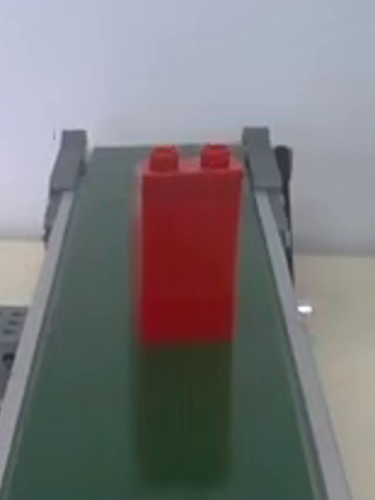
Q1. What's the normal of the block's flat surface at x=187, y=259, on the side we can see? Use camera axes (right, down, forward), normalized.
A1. [0.08, 0.33, -0.94]

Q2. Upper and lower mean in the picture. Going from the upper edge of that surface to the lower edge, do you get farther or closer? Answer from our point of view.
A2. Farther.

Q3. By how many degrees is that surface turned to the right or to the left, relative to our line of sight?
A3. 5° to the right.

